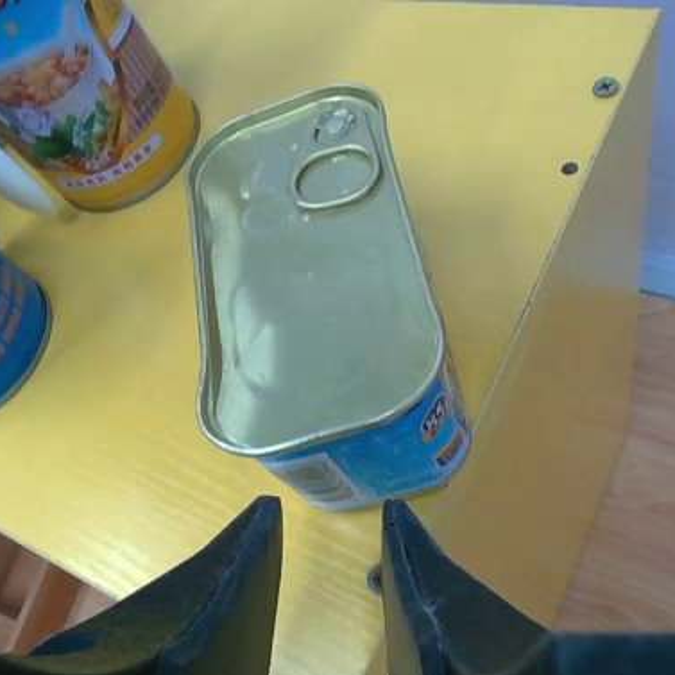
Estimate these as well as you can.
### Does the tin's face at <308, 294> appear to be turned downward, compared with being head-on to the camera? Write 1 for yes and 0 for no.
0

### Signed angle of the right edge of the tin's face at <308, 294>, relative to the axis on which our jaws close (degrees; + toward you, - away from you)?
18

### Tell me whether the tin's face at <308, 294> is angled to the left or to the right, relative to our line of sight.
left

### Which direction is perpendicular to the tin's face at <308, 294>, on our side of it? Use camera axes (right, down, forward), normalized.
(-0.34, -0.50, -0.79)

